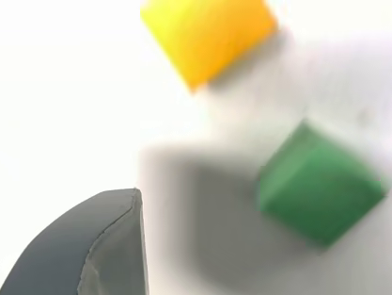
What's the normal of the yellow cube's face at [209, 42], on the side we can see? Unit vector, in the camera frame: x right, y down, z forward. (-0.11, 0.32, -0.94)
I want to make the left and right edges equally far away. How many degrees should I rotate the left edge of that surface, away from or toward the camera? Turn it 5 degrees toward the camera
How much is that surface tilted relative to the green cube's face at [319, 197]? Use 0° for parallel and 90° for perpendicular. 4 degrees
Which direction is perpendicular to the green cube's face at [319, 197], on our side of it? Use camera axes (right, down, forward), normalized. (-0.08, 0.26, -0.96)
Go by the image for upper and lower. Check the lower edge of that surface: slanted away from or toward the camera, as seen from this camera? Away
